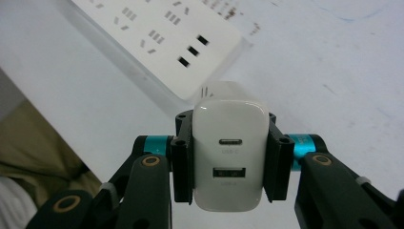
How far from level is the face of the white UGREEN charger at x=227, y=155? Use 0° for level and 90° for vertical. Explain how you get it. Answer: Normal (right, down, forward): x=-0.01, y=0.27, z=-0.96
Up: x=-0.16, y=-0.10, z=-0.98
Result: 23°.
